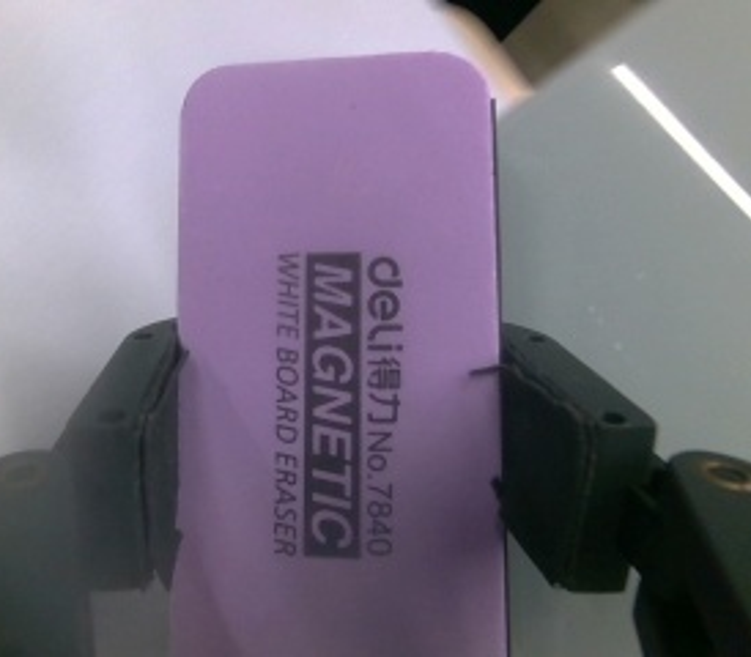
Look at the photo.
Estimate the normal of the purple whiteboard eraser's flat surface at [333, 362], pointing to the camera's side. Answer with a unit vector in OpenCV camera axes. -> x=0.04, y=-0.11, z=-0.99
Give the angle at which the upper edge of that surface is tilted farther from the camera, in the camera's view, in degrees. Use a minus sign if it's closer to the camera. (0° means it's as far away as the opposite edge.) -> 3
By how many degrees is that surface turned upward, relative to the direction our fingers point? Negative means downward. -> 25
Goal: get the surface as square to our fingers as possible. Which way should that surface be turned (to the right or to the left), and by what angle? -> Turn it 8° to the right
